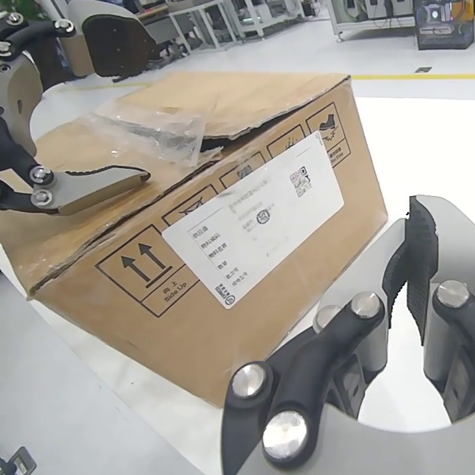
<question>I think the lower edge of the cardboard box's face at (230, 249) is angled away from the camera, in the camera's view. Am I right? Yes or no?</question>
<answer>Yes.</answer>
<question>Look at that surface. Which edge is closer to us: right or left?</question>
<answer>Left.</answer>
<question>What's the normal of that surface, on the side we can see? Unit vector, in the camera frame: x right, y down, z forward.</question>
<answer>(0.50, 0.28, -0.82)</answer>
